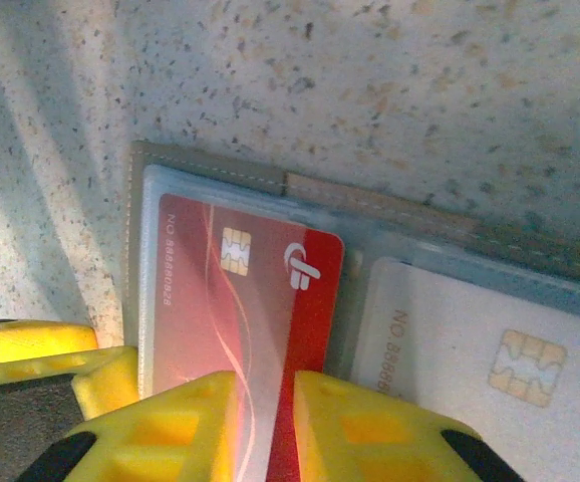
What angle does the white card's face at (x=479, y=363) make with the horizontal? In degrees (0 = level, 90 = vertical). 5 deg.
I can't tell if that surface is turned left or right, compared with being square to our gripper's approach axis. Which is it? Left.
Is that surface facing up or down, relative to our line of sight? Down.
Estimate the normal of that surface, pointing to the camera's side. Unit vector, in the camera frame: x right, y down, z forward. (-0.47, 0.10, -0.88)
